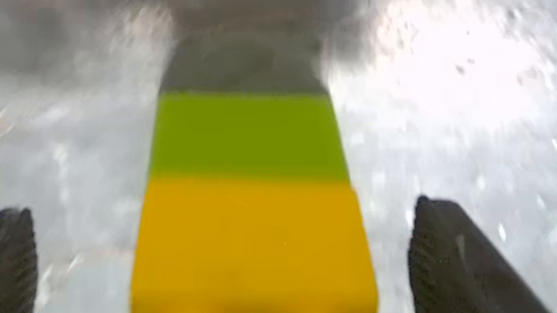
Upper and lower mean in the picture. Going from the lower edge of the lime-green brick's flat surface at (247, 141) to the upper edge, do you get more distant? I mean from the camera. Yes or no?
yes
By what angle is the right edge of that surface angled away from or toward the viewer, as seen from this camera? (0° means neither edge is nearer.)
away by 4°
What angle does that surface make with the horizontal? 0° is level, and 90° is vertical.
89°
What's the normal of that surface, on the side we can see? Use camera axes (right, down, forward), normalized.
x=0.07, y=-0.78, z=-0.62
